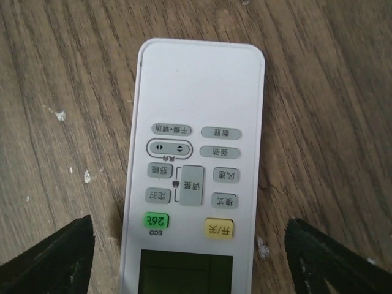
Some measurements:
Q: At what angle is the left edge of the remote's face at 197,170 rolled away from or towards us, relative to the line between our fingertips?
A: towards by 1 deg
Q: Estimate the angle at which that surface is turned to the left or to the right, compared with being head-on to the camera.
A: right by 1 deg
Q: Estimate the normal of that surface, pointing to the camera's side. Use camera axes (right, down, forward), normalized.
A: [0.02, -0.06, -1.00]
